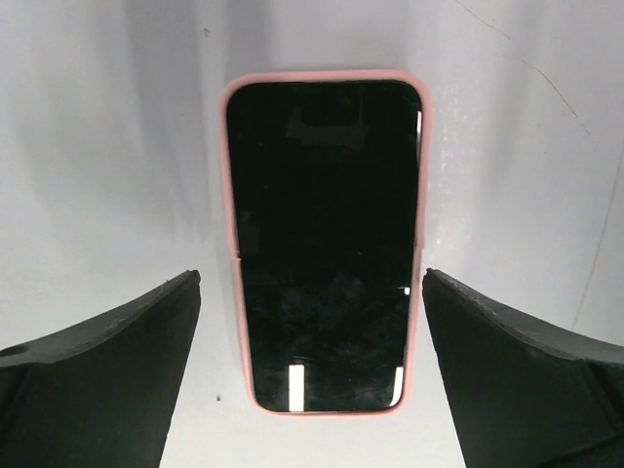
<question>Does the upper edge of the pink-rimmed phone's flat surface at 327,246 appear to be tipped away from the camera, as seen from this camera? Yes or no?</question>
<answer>No</answer>
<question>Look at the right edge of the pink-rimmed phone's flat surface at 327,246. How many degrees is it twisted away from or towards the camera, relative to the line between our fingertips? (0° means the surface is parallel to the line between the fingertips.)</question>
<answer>1 degree towards the camera</answer>
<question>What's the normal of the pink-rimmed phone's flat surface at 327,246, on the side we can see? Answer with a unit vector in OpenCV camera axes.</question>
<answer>x=-0.03, y=0.33, z=-0.94</answer>
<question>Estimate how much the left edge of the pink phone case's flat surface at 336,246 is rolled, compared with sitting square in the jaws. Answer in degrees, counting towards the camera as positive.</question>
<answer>-1</answer>
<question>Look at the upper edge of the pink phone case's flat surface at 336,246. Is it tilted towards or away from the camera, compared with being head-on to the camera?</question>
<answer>Towards the camera</answer>
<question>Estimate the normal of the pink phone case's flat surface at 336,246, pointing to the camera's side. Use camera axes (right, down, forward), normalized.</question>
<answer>x=-0.03, y=0.33, z=-0.94</answer>
